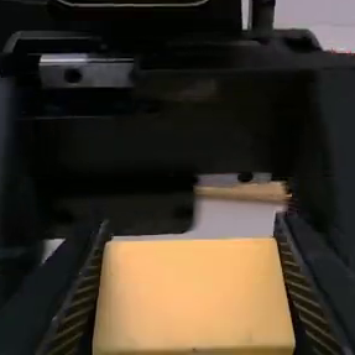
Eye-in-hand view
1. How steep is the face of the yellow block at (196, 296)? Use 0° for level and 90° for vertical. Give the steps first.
Normal (right, down, forward): [0.01, -0.48, -0.88]
Up: [-0.08, -0.72, -0.69]
Result: 18°
